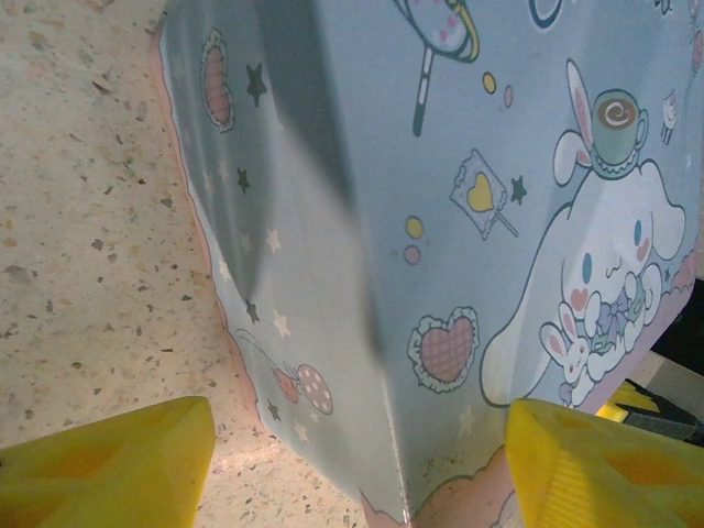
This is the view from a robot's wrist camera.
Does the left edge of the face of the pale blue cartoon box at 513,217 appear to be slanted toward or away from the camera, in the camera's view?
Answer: toward
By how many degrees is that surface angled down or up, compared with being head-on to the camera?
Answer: 6° down
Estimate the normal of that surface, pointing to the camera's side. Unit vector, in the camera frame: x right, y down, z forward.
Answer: x=0.61, y=0.13, z=-0.78
